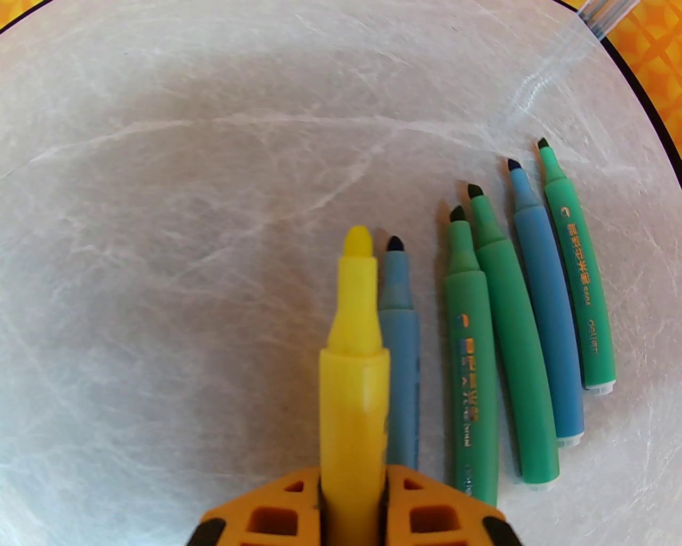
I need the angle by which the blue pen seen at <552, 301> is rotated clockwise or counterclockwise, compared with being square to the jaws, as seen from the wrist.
counterclockwise by 9 degrees
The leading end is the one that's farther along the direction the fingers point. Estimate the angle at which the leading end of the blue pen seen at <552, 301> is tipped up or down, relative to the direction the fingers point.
up by 50 degrees
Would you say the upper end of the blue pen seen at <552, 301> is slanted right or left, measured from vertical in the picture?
left
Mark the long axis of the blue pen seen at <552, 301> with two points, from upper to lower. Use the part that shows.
<510, 159> and <569, 446>
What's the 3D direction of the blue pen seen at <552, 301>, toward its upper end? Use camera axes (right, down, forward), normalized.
x=-0.12, y=-0.95, z=0.28
